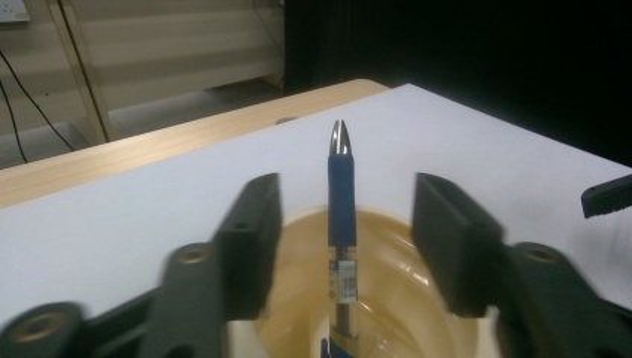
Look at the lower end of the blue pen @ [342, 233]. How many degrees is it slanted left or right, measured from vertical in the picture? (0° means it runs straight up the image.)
1 degree right

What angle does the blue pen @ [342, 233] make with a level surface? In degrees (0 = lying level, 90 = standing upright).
43 degrees

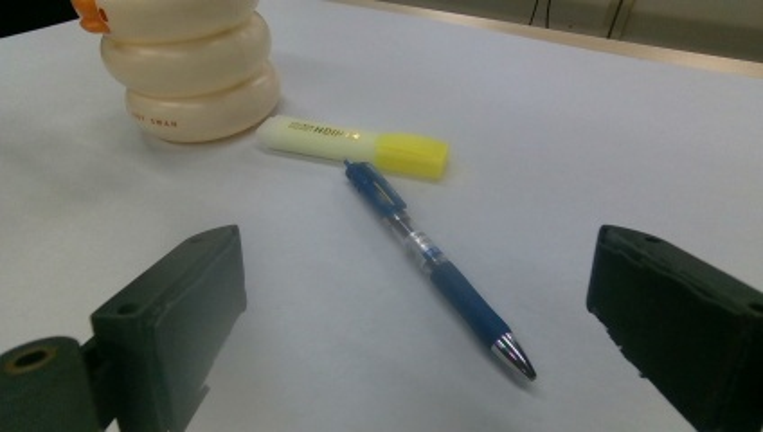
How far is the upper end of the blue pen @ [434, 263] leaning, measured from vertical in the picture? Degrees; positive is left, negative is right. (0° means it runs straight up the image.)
39

